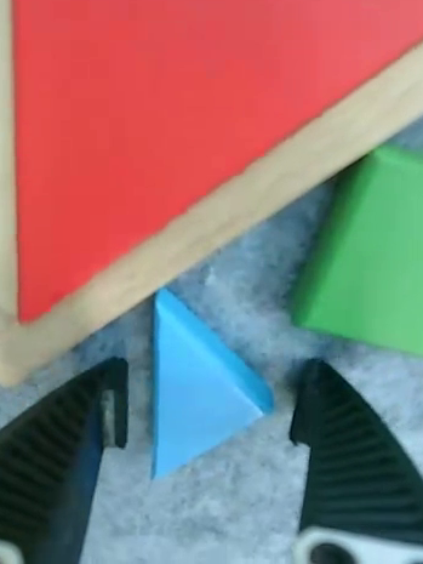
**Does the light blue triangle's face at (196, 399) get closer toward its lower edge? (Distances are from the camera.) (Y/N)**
N

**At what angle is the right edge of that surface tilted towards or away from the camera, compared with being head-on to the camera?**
towards the camera by 3 degrees

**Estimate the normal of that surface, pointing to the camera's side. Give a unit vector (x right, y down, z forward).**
[-0.01, 0.50, -0.87]

